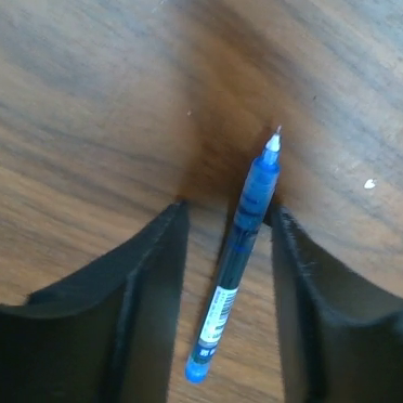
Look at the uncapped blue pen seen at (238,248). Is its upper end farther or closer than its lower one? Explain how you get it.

Ends: upper (276,128); lower (195,383)
Axis, lower to upper (right, down, forward): (0.21, -0.82, -0.53)
Result: closer

